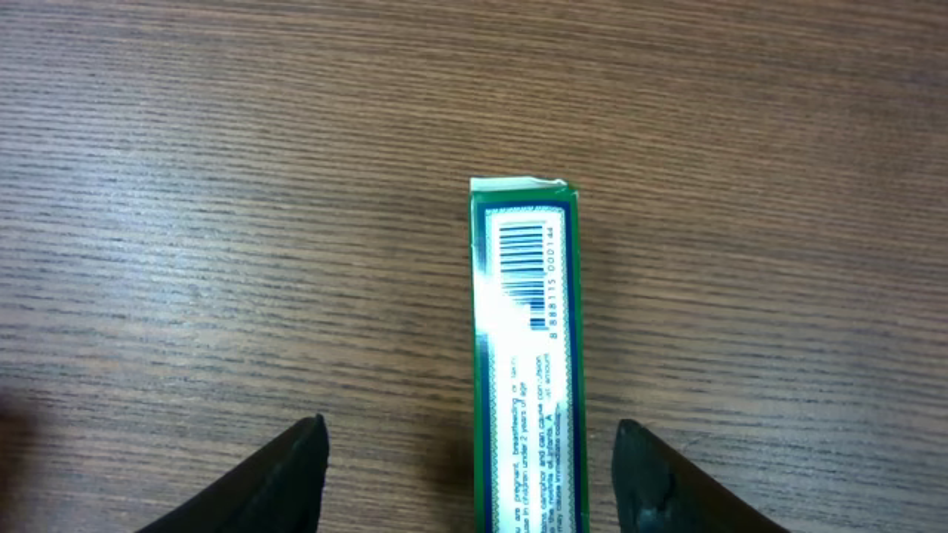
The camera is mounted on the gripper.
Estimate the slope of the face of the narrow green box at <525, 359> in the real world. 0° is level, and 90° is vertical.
4 degrees.
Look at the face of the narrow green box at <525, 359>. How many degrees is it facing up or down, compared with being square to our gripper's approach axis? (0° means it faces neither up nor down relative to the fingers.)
30 degrees up.
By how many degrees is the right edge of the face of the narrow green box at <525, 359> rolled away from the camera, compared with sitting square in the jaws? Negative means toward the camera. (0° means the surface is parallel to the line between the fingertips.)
0
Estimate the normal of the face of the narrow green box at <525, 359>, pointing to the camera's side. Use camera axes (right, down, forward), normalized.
(0.01, -0.09, -1.00)
